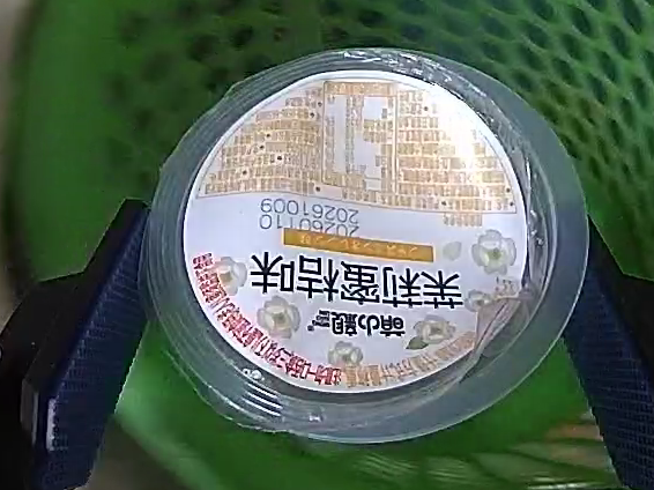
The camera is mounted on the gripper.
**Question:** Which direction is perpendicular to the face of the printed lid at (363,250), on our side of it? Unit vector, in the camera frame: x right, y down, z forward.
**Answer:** (0.00, -0.28, -0.96)

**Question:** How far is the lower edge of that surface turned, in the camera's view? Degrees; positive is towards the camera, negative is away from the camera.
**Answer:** 16

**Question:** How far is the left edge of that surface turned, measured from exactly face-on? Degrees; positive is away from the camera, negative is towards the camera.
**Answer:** -3

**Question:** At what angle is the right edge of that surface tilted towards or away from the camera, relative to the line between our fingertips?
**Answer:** 2° away from the camera

